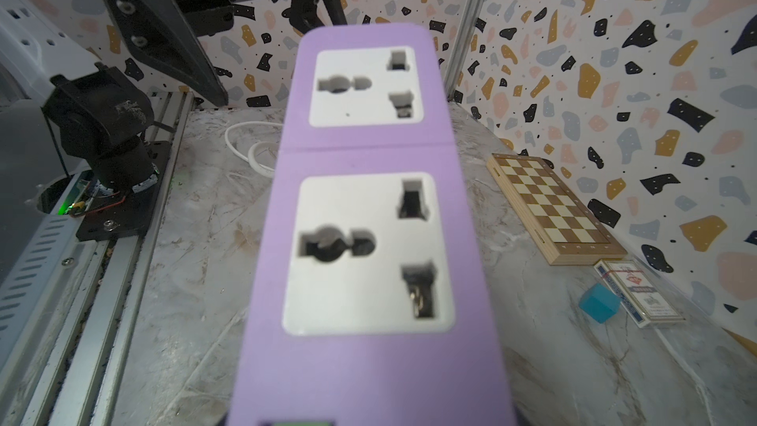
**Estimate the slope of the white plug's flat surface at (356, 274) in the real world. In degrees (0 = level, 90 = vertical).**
22°

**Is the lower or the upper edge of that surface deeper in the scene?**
the upper edge

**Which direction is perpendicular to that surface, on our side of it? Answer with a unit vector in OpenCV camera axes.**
x=-0.06, y=-0.43, z=-0.90

